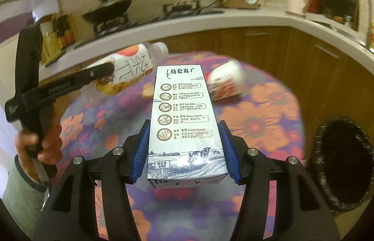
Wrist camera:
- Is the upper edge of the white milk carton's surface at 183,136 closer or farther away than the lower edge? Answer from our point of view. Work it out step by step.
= Normal (right, down, forward): x=0.01, y=-0.60, z=-0.80
Result: Farther away
